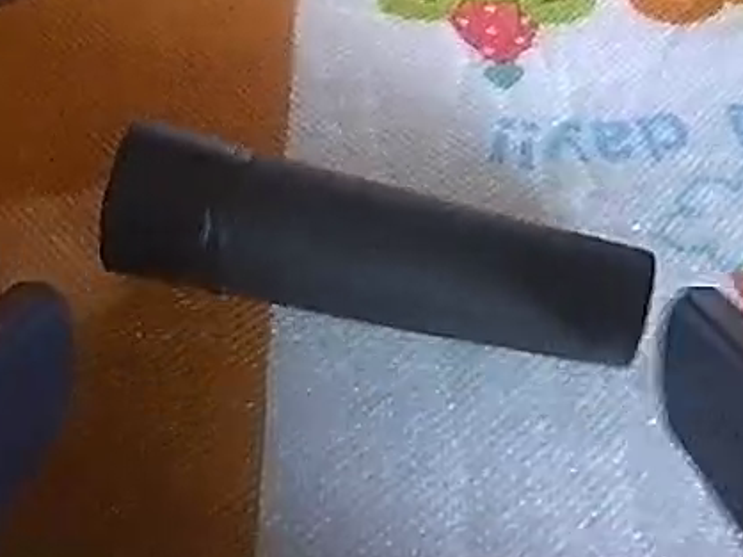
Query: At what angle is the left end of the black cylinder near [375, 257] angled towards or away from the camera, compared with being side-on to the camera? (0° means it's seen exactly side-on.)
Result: 4 degrees away
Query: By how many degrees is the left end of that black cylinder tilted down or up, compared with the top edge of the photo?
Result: 12 degrees up
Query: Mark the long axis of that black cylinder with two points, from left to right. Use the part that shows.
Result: [105, 194] and [647, 313]
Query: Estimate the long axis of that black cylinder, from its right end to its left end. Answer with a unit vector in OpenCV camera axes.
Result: x=-0.97, y=-0.22, z=0.06
